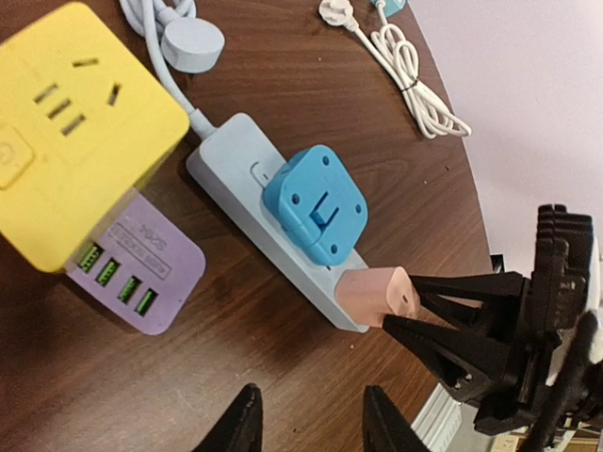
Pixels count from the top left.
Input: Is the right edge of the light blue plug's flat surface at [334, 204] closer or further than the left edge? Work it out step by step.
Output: Normal (right, down, forward): (0.64, -0.08, -0.77)
Result: Further
